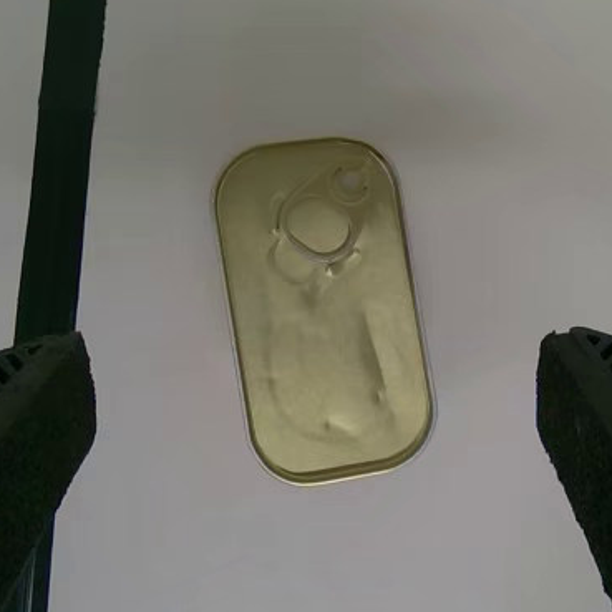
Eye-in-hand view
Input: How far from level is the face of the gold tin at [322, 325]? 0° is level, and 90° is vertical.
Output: 3°
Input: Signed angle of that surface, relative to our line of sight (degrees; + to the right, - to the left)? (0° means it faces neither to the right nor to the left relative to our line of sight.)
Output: 1
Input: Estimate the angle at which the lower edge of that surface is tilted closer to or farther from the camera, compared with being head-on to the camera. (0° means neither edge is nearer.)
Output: 2° farther from the camera
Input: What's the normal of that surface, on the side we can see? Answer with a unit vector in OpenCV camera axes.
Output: [0.00, 0.00, -1.00]
